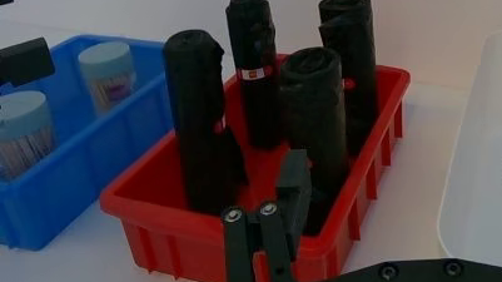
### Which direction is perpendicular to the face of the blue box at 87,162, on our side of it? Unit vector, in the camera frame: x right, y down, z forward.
(0.88, 0.24, -0.41)

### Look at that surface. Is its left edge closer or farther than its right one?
Closer

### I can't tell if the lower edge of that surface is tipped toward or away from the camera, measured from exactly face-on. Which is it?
Away from the camera

